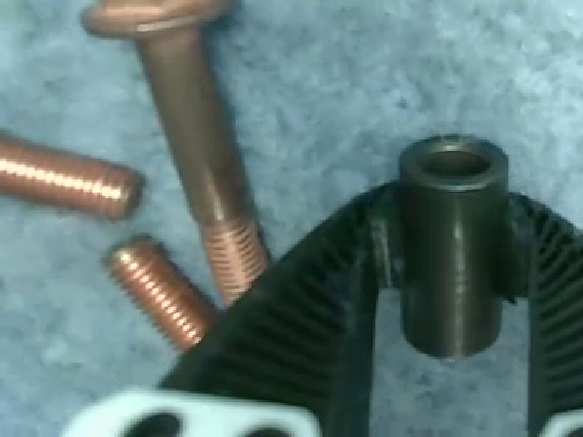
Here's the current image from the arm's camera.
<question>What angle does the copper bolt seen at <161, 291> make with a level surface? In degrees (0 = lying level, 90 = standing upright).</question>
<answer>2 degrees</answer>
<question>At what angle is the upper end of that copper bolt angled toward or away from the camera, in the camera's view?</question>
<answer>15 degrees toward</answer>
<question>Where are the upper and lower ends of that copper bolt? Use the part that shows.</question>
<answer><119, 245> and <203, 337></answer>
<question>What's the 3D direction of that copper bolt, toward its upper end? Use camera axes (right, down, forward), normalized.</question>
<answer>(-0.59, -0.75, -0.29)</answer>
